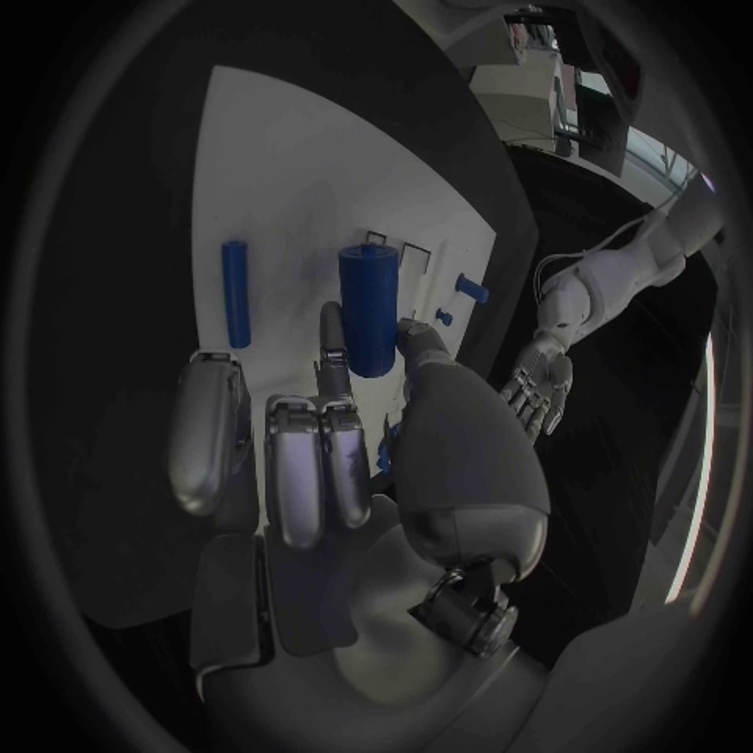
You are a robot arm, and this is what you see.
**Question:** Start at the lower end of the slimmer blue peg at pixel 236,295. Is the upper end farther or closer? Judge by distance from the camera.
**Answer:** closer

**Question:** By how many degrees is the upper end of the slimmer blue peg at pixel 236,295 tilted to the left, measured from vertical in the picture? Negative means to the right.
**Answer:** 4

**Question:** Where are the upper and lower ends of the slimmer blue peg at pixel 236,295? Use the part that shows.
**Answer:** 233,240 and 241,348

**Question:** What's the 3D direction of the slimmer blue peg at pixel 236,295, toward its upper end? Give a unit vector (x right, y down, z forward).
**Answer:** (0.18, -0.82, -0.54)

